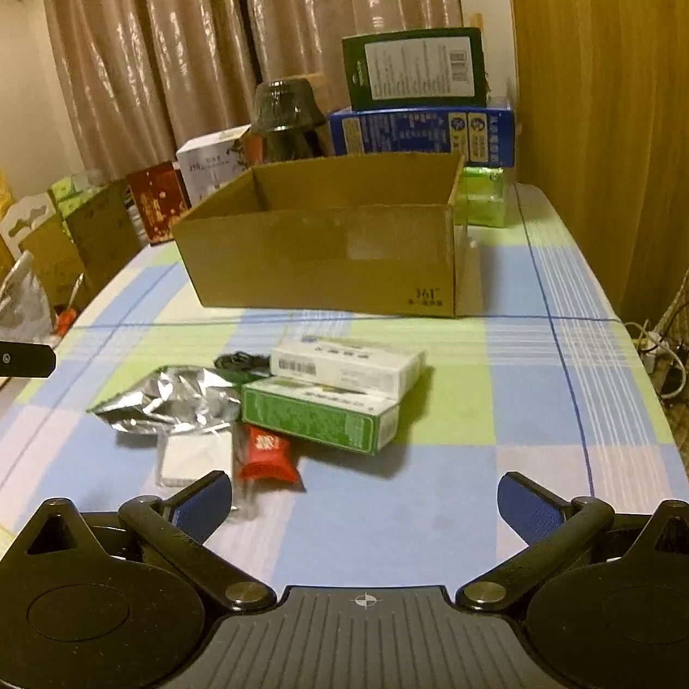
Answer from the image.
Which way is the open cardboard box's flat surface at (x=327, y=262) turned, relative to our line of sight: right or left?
Left

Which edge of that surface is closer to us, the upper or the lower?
Upper

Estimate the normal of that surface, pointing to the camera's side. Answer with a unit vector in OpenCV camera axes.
(-0.29, 0.66, -0.69)

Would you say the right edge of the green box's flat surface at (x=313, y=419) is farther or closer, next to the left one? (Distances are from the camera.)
Closer

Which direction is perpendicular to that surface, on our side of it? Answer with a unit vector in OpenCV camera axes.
(-0.43, 0.03, -0.90)

